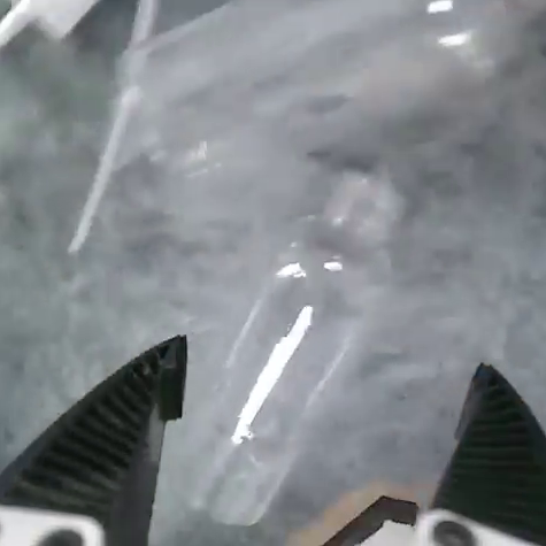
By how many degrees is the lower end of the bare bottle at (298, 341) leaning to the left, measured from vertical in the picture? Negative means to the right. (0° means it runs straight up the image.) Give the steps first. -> Ends: lower (214, 519); upper (376, 173)
Result: 25
